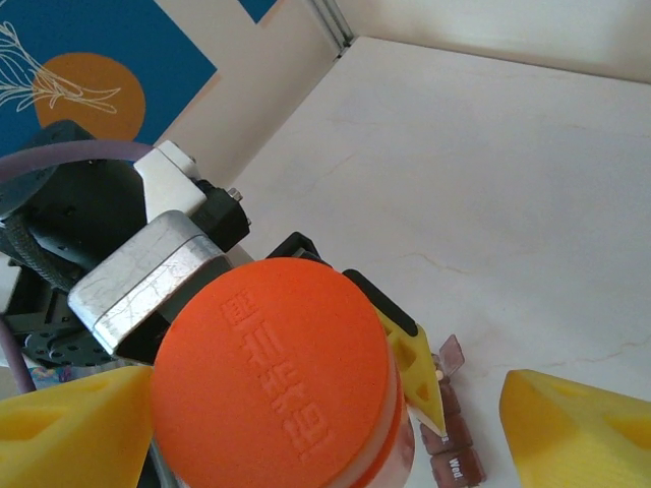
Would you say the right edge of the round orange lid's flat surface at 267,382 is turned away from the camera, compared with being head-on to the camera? nope
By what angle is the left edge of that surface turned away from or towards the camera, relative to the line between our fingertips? 6° away
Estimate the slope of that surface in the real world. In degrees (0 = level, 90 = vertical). 24°
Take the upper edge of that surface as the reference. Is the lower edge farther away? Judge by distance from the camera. nope
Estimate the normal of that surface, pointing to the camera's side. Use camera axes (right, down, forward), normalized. x=-0.11, y=-0.50, z=-0.86
